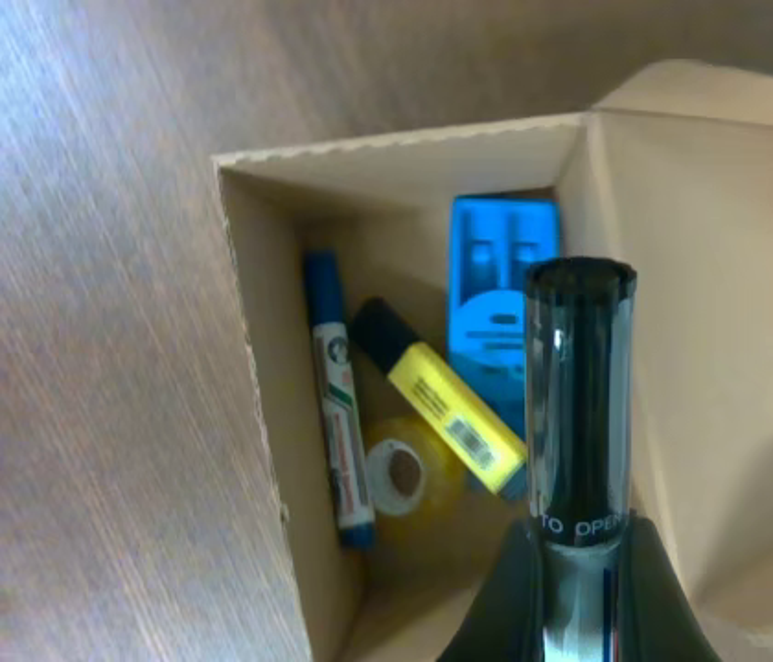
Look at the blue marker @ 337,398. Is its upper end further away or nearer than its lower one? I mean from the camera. further away
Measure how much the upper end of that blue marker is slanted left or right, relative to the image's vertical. 7° left
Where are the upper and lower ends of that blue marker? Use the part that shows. 319,252 and 357,548
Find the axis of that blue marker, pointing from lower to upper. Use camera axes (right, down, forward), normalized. (-0.14, -0.95, 0.29)
